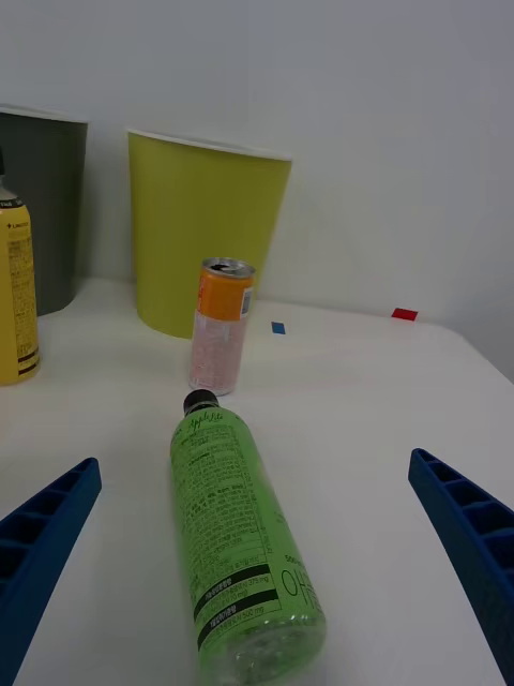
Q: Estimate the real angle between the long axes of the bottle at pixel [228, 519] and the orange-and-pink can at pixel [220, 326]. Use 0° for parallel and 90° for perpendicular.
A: 89°
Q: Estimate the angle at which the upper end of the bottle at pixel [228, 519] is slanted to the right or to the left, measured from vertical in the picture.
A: 12° left
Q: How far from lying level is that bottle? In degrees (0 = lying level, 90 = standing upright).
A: 2°
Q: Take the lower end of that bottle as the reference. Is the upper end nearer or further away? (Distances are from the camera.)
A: Further away
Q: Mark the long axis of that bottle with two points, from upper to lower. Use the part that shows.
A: [200, 389] and [264, 683]
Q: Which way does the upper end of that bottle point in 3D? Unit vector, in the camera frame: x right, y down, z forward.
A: [-0.24, -0.50, 0.83]
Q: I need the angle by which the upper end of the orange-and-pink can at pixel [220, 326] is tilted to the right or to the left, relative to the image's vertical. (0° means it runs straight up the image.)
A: 8° right
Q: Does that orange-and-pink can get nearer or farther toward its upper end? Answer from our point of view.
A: Nearer
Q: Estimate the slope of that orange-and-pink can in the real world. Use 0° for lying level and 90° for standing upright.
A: 89°
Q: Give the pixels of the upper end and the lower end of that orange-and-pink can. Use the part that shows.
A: [230, 258] and [210, 394]
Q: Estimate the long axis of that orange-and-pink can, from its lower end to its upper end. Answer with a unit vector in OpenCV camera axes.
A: [0.17, -0.87, -0.46]
